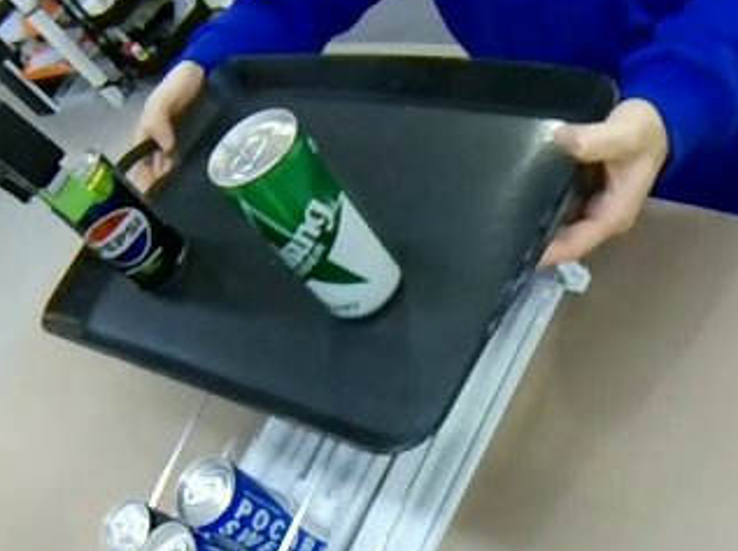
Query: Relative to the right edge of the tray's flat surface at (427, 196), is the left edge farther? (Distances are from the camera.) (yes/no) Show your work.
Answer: Normal (right, down, forward): [-0.43, -0.56, -0.71]
Result: yes
